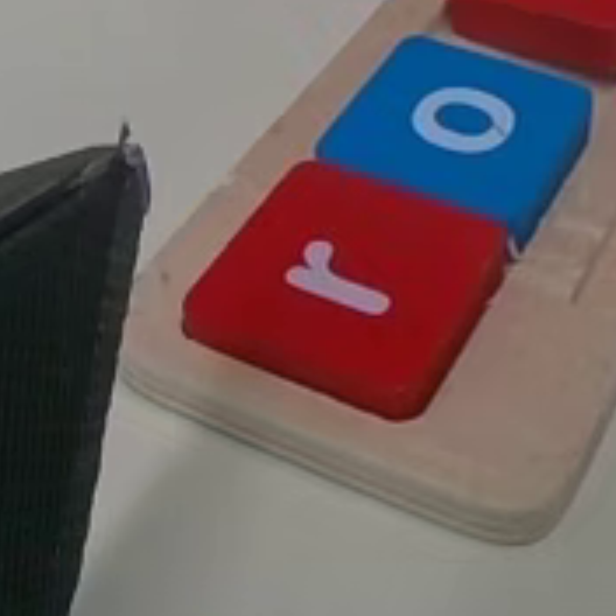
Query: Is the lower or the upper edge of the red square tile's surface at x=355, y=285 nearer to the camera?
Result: lower
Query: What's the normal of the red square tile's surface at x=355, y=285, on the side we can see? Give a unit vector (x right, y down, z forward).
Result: (-0.07, -0.63, -0.77)
